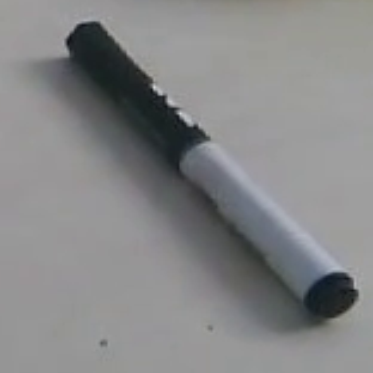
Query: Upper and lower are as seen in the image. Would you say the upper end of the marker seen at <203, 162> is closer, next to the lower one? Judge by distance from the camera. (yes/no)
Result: No
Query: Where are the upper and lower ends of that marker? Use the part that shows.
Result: <74, 30> and <347, 310>
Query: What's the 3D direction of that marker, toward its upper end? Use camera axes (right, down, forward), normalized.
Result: [-0.51, -0.59, 0.63]
